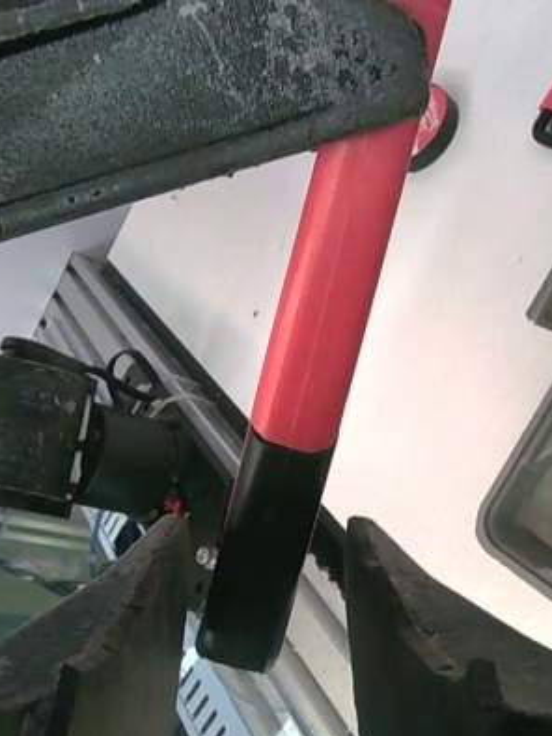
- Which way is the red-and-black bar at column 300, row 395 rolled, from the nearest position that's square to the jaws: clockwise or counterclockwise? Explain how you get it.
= Ends: upper column 372, row 109; lower column 232, row 665
Axis, lower to upper (right, down, forward): x=0.22, y=-0.93, z=-0.28
Fingers: x=-0.01, y=-0.71, z=0.71
Result: clockwise
